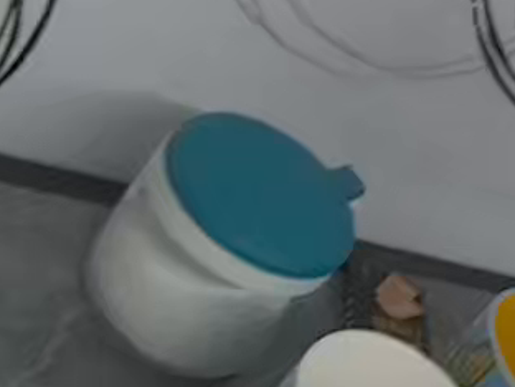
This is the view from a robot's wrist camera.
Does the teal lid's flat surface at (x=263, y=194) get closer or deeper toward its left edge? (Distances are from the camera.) closer
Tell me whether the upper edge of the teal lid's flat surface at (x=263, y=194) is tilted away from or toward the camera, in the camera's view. away
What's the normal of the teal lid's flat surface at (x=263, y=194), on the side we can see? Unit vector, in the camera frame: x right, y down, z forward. x=0.49, y=-0.60, z=-0.63
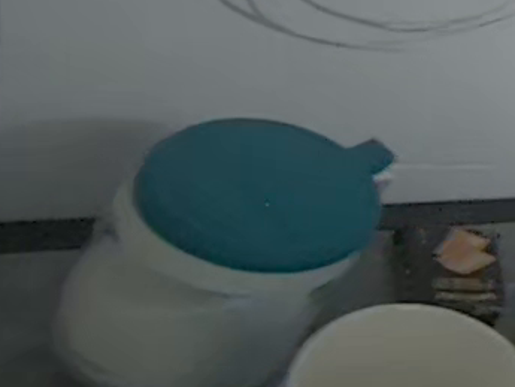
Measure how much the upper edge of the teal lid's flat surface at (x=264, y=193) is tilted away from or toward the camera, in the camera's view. away by 47°
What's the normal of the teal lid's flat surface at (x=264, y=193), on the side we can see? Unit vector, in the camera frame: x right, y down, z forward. x=0.34, y=-0.68, z=-0.65
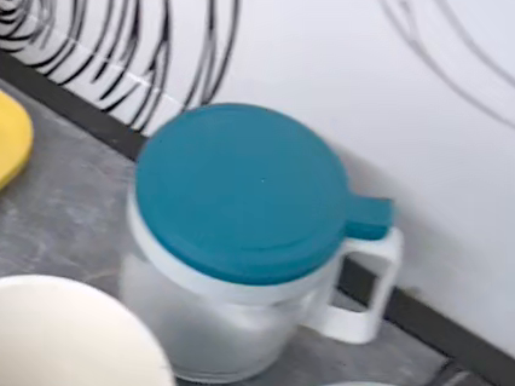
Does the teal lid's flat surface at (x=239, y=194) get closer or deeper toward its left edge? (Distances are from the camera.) closer
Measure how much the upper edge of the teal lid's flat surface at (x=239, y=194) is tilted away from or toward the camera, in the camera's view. away by 43°
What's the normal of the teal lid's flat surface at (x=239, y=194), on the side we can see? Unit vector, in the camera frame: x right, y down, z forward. x=0.18, y=-0.67, z=-0.72
